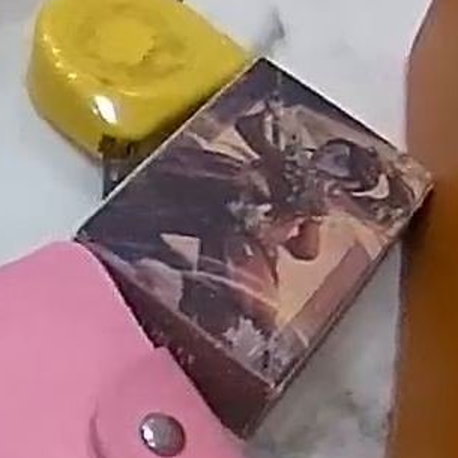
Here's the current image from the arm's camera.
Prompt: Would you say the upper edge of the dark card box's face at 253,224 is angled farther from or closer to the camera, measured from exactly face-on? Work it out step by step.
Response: Normal (right, down, forward): x=0.28, y=-0.61, z=-0.74
Result: farther

